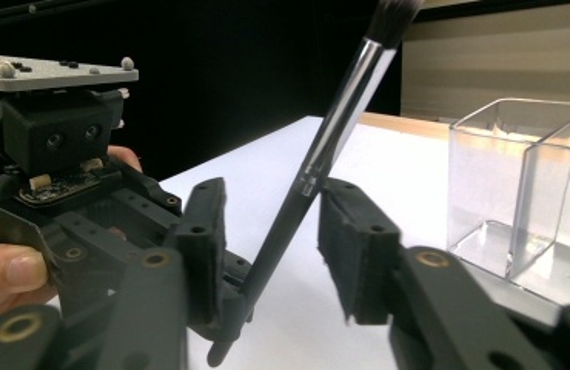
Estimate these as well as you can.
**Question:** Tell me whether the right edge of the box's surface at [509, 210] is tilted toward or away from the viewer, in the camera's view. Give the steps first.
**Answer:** Normal (right, down, forward): x=-0.82, y=0.40, z=-0.41
Result: Toward.

